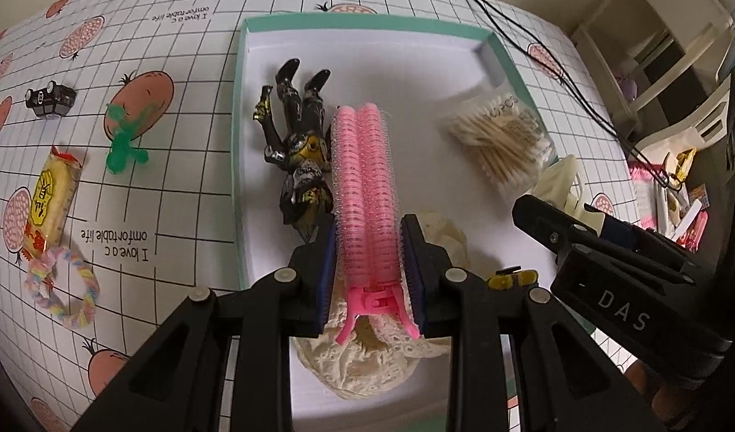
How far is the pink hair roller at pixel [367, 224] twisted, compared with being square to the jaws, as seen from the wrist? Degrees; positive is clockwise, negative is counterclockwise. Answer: -7
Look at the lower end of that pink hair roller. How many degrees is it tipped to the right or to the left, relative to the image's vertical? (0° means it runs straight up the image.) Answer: 6 deg right
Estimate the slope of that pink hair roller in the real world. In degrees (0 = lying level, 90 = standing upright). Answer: 2 deg
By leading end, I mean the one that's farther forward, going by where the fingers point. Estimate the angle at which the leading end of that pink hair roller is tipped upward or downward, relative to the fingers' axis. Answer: 52 deg up
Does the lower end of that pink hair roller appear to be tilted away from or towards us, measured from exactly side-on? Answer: towards
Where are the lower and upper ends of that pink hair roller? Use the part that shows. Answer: [379, 343] and [355, 105]
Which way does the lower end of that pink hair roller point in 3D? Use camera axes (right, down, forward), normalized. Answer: x=0.10, y=0.98, z=-0.16
